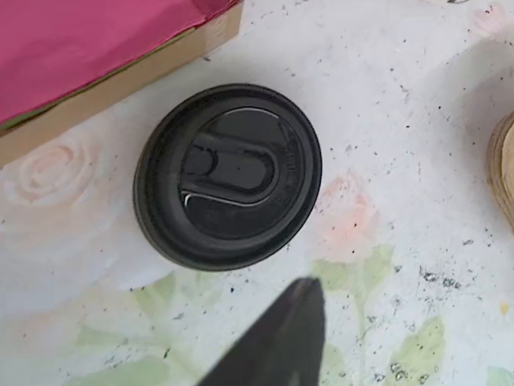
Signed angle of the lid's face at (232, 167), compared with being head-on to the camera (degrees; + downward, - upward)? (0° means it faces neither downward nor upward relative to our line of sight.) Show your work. Normal (right, down, forward): x=0.05, y=-0.07, z=-1.00
Result: -6
